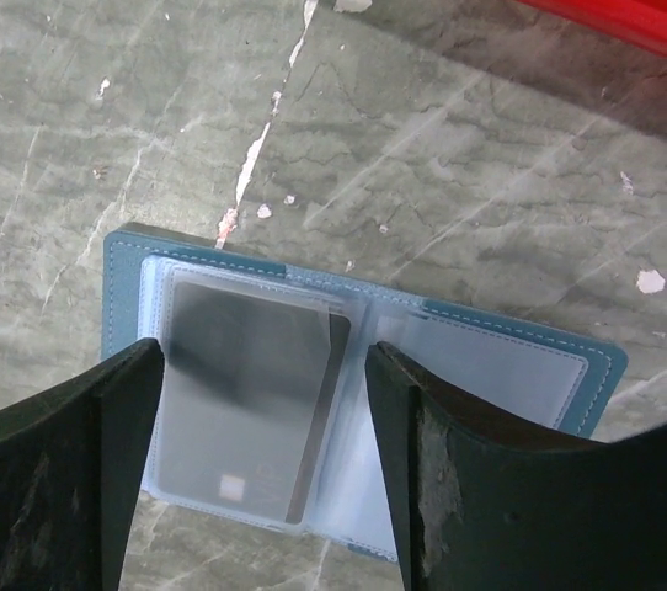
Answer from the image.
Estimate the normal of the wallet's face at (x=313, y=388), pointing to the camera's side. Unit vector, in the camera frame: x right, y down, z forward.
[-0.05, 0.38, -0.93]
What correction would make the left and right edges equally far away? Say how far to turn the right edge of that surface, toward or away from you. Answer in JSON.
{"turn": "away", "degrees": 6}
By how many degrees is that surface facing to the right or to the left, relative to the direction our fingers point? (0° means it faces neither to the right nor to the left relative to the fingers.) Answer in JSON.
{"direction": "left", "degrees": 10}
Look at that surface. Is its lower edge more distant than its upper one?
yes
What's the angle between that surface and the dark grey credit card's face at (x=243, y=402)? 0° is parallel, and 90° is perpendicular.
1 deg
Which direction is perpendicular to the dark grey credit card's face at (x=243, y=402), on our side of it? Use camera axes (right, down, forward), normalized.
[-0.03, 0.37, -0.93]
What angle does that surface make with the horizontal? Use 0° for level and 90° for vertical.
3 deg
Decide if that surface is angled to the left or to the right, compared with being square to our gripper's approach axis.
left
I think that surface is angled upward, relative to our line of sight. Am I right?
no
